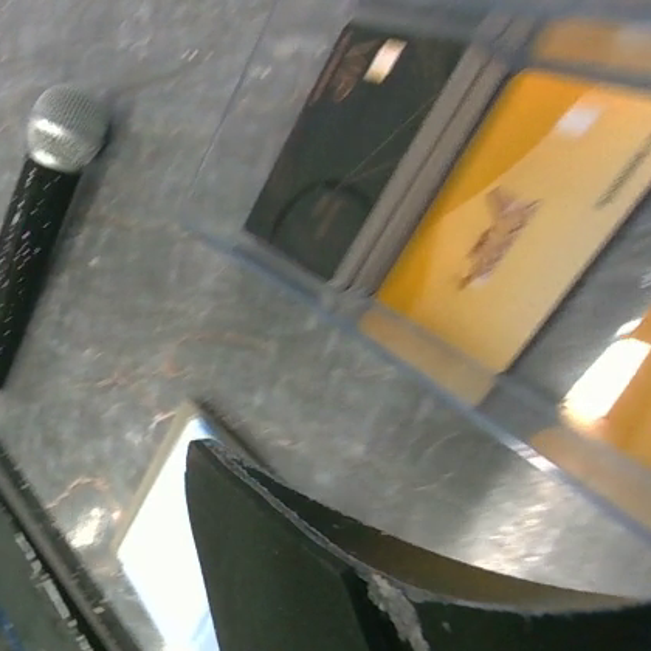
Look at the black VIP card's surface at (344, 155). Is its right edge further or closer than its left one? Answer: closer
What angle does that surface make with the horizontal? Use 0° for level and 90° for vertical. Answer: 3 degrees
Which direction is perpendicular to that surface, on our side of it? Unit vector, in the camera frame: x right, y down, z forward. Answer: x=-0.62, y=-0.18, z=-0.76
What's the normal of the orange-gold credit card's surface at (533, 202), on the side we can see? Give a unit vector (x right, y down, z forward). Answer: x=-0.59, y=-0.16, z=-0.79
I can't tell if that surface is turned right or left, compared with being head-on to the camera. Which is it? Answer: left
